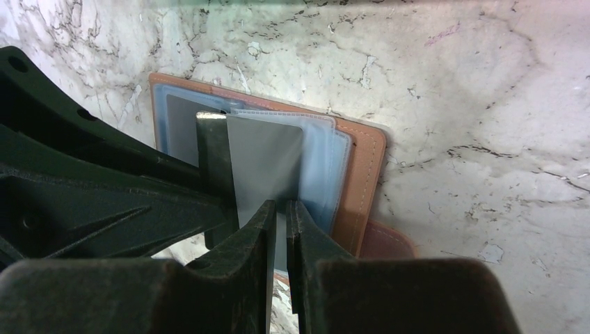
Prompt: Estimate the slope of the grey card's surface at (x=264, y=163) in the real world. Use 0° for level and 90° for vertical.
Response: 8°

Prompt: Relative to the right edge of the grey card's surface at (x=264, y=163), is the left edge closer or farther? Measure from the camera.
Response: Farther

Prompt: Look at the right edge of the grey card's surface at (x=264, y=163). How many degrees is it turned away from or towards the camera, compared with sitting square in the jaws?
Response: 30° towards the camera

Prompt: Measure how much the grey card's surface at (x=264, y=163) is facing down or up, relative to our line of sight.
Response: 16° down

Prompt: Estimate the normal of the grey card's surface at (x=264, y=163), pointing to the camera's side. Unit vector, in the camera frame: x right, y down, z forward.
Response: x=-0.50, y=0.24, z=-0.83

